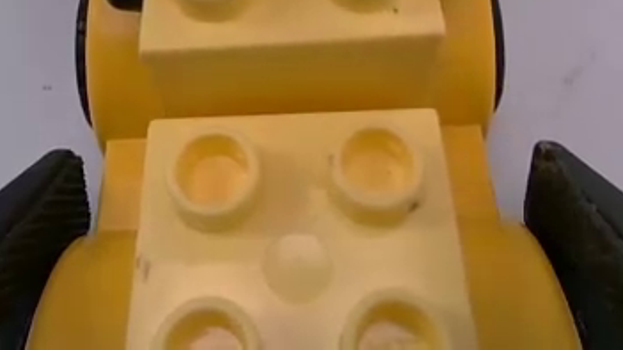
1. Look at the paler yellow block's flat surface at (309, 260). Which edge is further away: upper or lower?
the upper edge
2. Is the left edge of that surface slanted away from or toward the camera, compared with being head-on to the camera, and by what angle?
away from the camera by 3 degrees
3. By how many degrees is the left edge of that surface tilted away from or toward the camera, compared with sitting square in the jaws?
away from the camera by 3 degrees
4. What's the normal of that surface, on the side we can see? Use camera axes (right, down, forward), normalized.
x=-0.05, y=-0.40, z=-0.91
